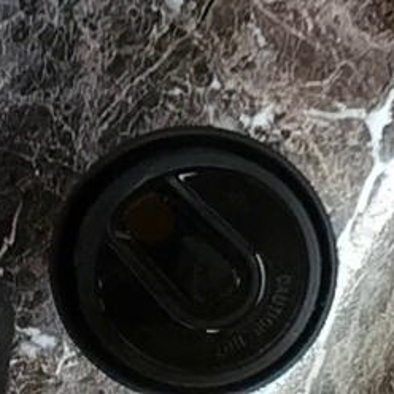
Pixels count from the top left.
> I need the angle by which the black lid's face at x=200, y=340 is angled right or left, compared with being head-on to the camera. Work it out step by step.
Normal (right, down, forward): [0.08, -0.03, -1.00]
Result: right by 5 degrees
